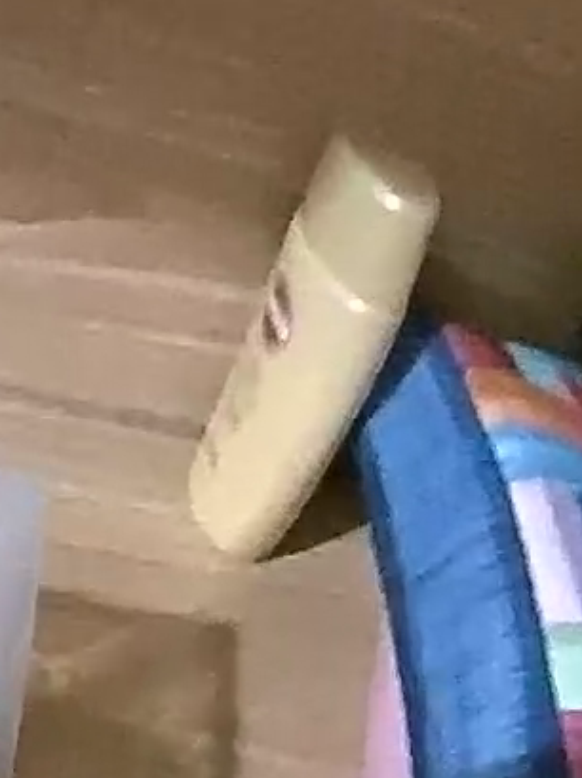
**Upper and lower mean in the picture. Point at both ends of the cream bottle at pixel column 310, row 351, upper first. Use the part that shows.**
column 385, row 150 and column 219, row 546

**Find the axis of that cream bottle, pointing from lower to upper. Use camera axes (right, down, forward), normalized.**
(0.37, -0.77, -0.51)

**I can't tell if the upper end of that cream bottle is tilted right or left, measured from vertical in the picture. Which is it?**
Right.

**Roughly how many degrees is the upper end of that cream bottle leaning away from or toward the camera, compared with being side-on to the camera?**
Toward by 30 degrees.

